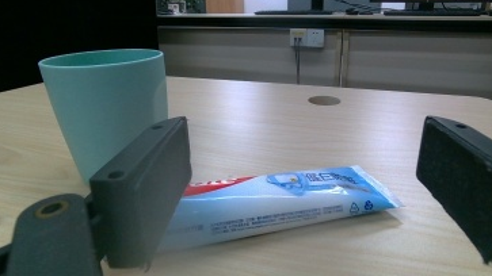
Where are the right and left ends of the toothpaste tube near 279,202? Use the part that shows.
396,183 and 158,221
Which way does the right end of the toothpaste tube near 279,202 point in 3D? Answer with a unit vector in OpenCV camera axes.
x=0.97, y=-0.07, z=0.24
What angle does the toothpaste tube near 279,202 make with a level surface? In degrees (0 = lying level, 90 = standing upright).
5°
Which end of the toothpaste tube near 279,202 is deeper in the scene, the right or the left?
The right end
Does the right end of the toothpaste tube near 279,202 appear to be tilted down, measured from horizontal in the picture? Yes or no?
No
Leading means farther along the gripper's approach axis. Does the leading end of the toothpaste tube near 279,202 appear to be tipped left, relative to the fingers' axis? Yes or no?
No
